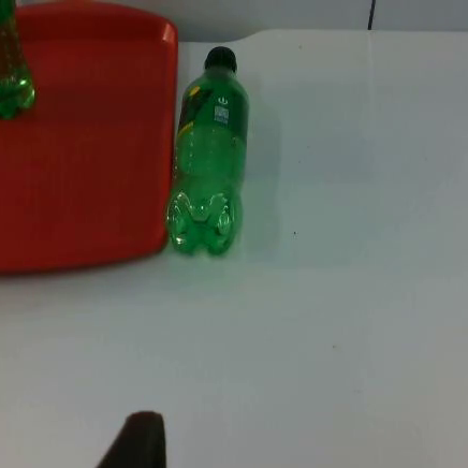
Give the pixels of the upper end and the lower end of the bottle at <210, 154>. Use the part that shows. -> <219, 47> and <201, 254>
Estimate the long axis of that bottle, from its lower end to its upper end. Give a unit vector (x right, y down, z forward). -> (0.04, -0.79, 0.61)
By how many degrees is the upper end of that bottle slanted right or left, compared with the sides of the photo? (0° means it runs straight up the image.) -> right by 5 degrees
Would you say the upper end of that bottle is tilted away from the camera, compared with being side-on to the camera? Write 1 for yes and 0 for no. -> 1
